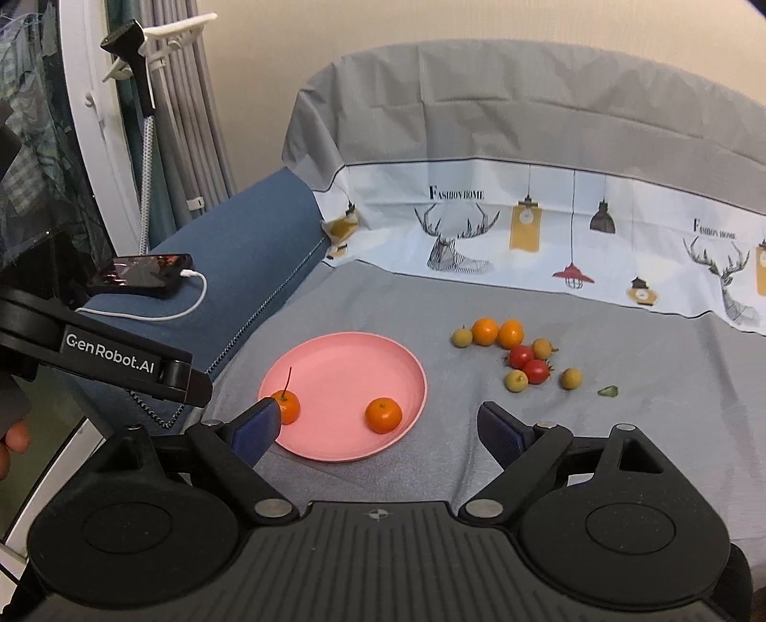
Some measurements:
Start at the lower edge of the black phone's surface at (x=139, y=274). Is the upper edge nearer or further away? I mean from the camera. further away
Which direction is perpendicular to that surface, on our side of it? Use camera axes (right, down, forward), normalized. x=0.02, y=-0.76, z=-0.65
